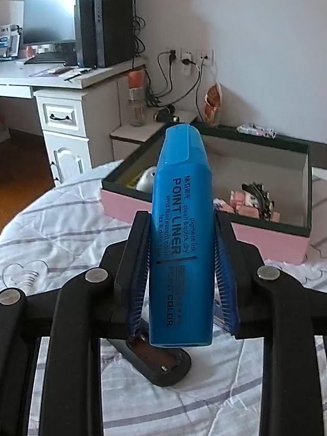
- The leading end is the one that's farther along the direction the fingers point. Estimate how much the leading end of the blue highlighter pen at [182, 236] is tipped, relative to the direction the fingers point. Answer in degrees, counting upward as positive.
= 35
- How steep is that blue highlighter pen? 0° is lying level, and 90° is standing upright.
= 22°
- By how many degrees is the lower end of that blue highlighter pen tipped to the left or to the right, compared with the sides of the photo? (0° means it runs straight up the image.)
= Left by 1°
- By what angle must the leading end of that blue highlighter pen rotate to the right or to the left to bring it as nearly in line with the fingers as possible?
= Turn it left by 1°
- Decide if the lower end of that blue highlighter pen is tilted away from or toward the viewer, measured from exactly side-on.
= Toward
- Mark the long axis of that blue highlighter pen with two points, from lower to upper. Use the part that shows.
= [180, 347] and [183, 124]
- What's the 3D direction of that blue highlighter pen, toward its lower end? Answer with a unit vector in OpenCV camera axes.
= (-0.04, 0.89, -0.44)
